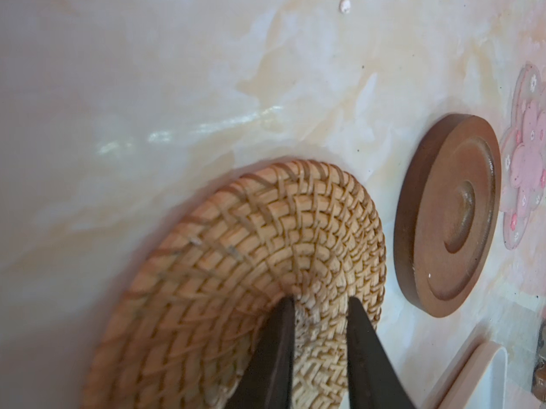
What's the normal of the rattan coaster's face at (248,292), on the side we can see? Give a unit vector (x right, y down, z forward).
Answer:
(0.50, 0.23, -0.83)
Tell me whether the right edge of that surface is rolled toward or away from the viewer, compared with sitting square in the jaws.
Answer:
Away from the viewer
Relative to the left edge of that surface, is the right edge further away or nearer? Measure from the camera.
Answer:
Further away
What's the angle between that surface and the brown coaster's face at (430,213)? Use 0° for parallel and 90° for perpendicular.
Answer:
4°
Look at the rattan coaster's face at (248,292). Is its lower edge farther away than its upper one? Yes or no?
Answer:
Yes
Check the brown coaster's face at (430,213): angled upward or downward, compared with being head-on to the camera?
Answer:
Downward
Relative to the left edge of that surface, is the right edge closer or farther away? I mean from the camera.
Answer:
Farther away
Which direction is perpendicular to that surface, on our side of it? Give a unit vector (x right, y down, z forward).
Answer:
(0.53, 0.29, -0.80)
